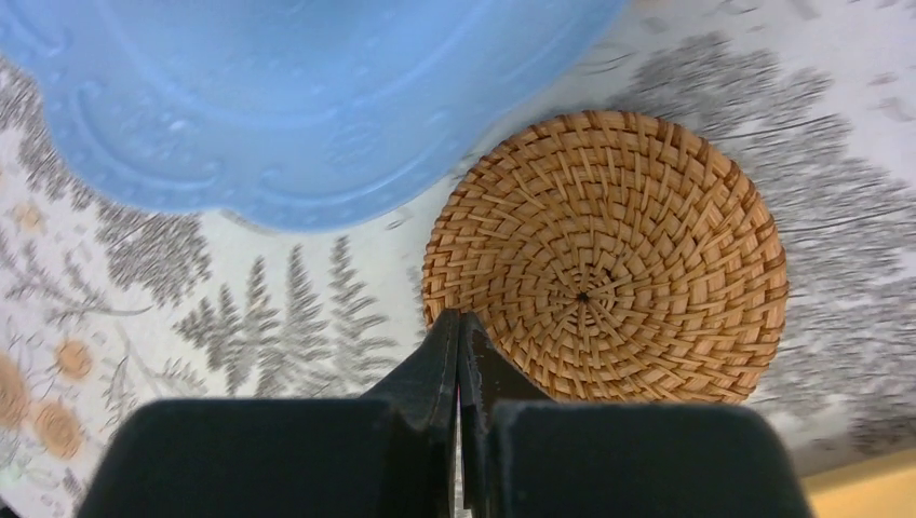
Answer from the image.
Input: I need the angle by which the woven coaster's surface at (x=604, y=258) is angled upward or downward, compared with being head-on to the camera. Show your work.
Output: Normal (right, down, forward): (-0.28, 0.13, -0.95)
Result: Down by 8 deg.
